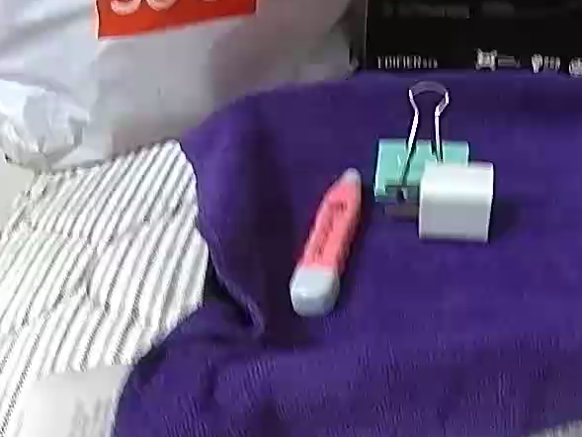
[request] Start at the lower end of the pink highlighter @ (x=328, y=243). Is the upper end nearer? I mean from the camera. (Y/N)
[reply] N
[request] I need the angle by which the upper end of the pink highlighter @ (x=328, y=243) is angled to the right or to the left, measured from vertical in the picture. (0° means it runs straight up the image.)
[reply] to the right by 18°
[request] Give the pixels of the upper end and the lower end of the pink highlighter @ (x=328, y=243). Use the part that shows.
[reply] (x=353, y=170) and (x=305, y=317)
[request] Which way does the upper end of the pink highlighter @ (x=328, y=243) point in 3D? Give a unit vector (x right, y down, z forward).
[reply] [0.22, -0.57, 0.79]
